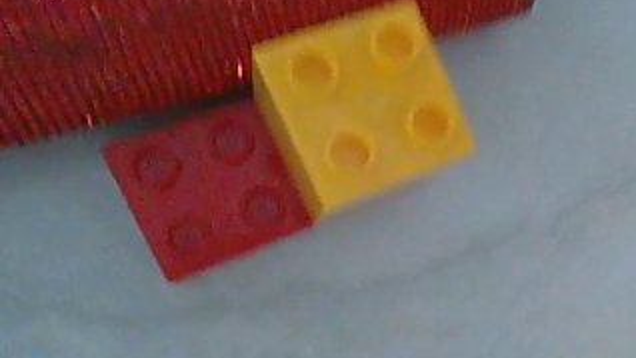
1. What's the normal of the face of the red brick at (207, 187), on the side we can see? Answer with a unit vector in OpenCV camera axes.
x=0.01, y=-0.01, z=-1.00
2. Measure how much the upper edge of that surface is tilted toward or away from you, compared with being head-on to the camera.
0°
